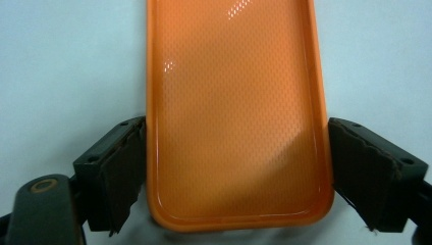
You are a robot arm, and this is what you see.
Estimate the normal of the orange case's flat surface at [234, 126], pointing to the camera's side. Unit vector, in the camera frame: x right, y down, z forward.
[-0.02, -0.15, -0.99]

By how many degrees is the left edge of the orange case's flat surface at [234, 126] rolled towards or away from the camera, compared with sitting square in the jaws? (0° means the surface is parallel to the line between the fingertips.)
1 deg away

